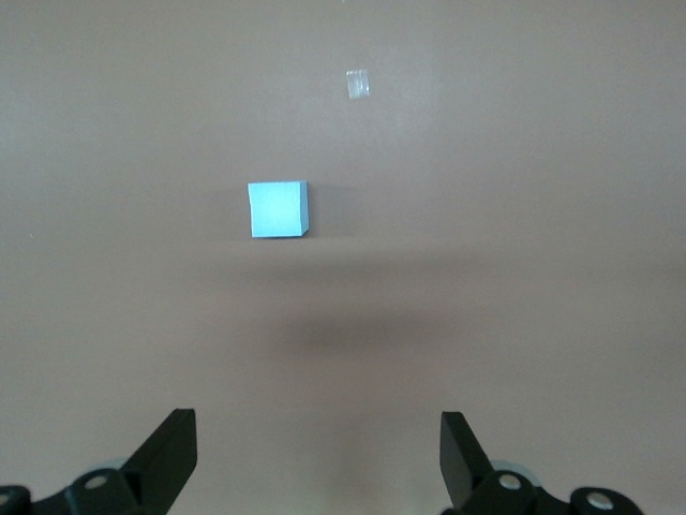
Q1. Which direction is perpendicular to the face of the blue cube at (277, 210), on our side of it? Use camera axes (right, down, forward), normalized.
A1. (-0.07, 0.19, -0.98)

